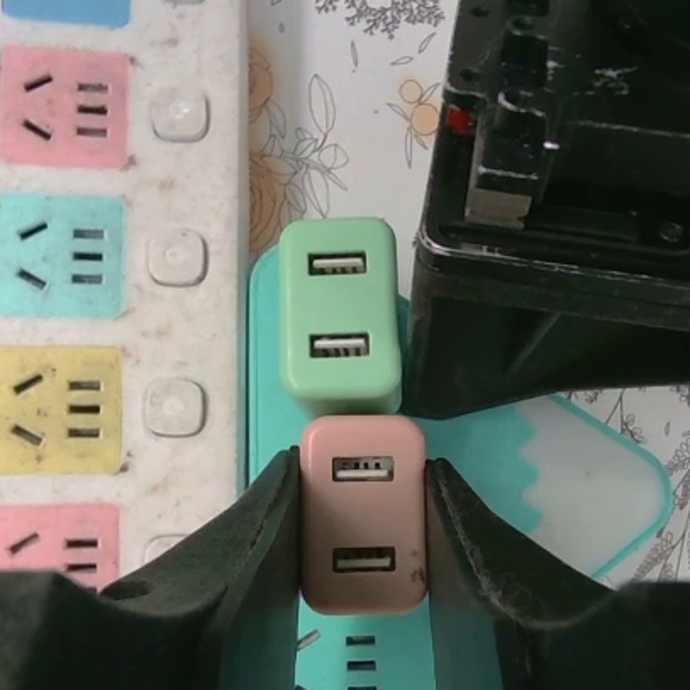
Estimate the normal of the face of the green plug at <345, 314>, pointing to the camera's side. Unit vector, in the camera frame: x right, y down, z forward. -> (-0.12, -0.21, -0.97)
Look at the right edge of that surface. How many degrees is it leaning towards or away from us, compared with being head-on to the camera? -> 7 degrees towards
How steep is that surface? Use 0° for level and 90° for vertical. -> 14 degrees
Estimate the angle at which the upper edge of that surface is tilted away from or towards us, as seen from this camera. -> 15 degrees away
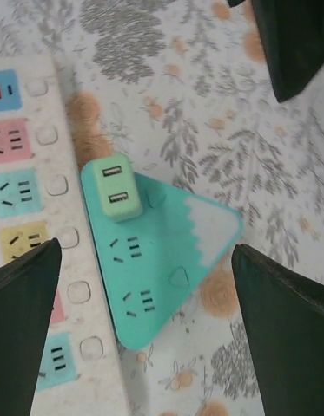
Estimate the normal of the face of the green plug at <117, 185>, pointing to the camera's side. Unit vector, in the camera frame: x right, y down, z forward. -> (0.08, -0.12, -0.99)
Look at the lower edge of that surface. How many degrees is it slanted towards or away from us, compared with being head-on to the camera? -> 11 degrees towards
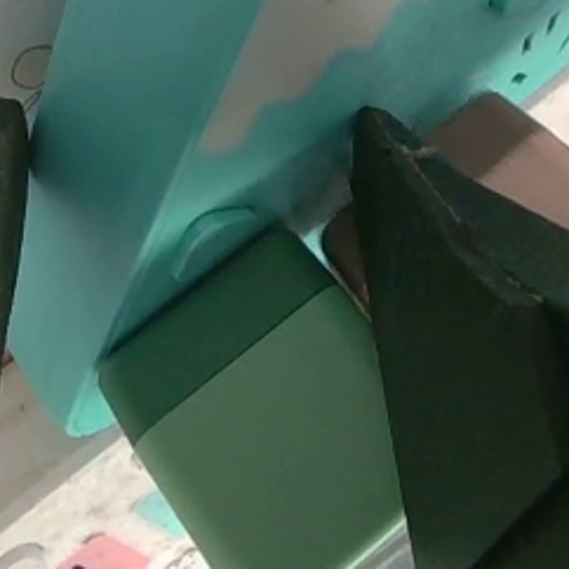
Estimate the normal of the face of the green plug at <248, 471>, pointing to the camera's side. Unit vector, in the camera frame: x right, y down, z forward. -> (-0.17, -0.14, -0.98)
